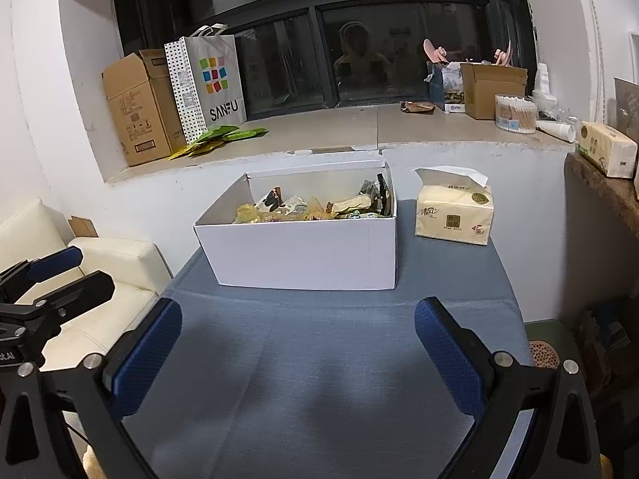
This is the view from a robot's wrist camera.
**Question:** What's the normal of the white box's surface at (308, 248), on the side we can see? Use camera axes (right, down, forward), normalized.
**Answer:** (-0.17, 0.58, -0.80)

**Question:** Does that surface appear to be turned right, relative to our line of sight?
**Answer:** No

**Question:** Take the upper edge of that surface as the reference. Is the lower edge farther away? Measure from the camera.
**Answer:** Yes

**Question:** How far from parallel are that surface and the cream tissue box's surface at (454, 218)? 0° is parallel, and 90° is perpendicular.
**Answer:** 18 degrees

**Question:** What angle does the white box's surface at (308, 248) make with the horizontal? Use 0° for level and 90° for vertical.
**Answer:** 90 degrees

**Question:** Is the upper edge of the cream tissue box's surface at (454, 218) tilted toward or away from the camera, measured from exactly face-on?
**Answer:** Toward

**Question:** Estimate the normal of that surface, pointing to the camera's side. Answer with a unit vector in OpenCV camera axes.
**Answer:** (-0.46, 0.55, -0.70)

